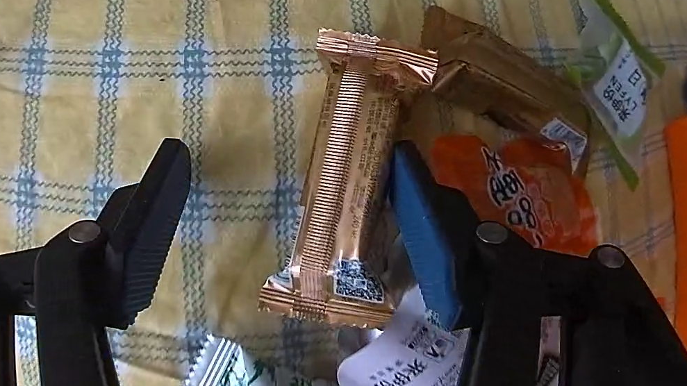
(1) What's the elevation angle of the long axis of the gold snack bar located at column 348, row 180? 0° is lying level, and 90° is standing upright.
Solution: 5°
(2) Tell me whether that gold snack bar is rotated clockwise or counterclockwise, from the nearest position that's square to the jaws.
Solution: Clockwise
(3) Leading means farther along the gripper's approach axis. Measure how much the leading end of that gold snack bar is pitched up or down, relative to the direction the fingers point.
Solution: Up by 46°
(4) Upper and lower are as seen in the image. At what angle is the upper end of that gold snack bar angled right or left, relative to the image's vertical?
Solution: Right by 12°
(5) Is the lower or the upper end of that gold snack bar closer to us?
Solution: The lower end
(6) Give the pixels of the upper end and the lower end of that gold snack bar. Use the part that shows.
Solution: column 374, row 36 and column 315, row 321
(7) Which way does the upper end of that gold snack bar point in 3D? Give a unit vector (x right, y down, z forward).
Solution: (0.19, -0.97, 0.17)
